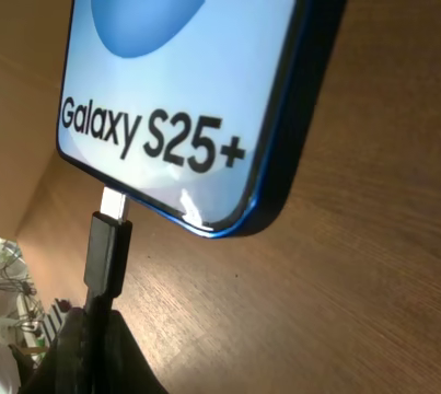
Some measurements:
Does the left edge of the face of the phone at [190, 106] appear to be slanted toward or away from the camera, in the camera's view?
away
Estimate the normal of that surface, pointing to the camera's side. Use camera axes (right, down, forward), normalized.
[-0.62, -0.05, -0.79]
